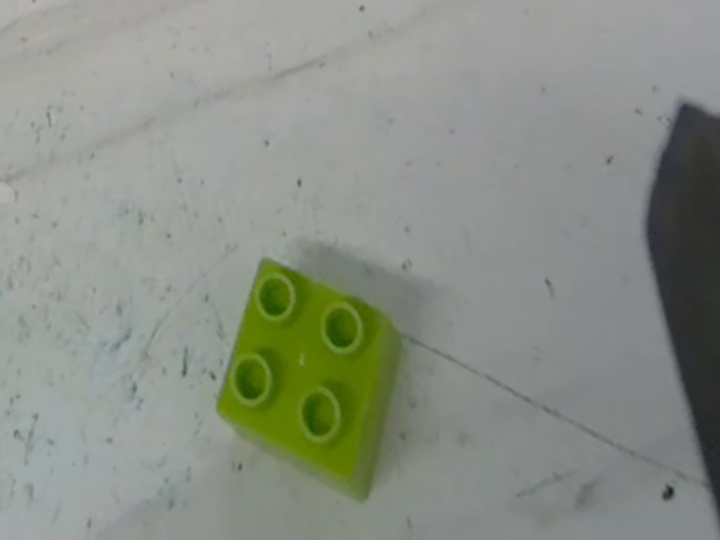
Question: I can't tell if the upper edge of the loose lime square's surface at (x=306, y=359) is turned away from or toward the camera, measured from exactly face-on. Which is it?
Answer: Away.

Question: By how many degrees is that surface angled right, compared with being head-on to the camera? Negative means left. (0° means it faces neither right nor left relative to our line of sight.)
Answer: -11

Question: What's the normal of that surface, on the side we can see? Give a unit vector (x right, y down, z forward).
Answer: [-0.16, -0.31, -0.94]

